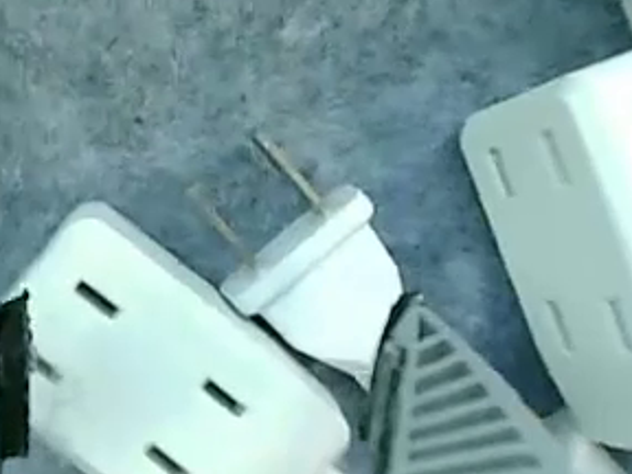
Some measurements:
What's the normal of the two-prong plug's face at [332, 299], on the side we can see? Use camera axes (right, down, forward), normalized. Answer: x=0.31, y=0.14, z=-0.94
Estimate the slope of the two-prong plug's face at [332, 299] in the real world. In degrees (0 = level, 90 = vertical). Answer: 8 degrees
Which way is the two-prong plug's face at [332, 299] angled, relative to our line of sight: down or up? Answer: down
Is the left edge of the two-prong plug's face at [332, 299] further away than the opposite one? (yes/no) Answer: no
